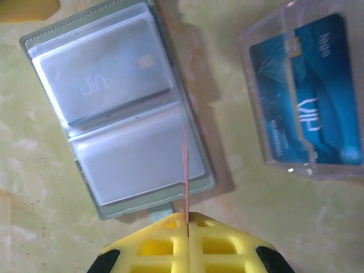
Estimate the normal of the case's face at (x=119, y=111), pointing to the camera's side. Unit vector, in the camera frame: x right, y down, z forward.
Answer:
(-0.05, 0.21, -0.98)
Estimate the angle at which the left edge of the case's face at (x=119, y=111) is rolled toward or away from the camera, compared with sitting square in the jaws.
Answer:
2 degrees away from the camera
